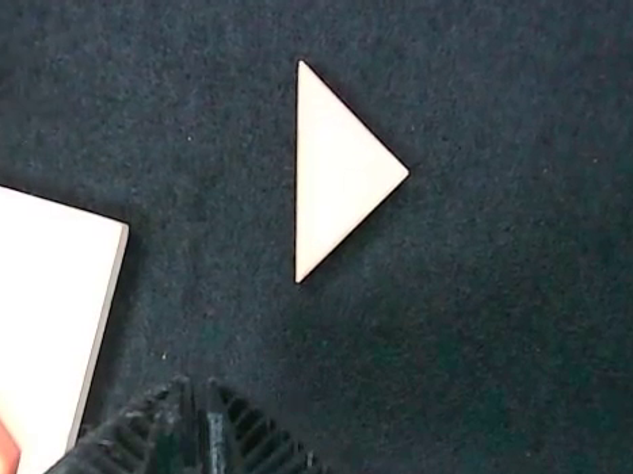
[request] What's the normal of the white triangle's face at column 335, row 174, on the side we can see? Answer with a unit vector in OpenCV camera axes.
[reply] x=0.11, y=0.01, z=-0.99
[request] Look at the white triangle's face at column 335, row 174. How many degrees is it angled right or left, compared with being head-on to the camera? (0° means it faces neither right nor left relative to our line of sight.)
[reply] 8 degrees right
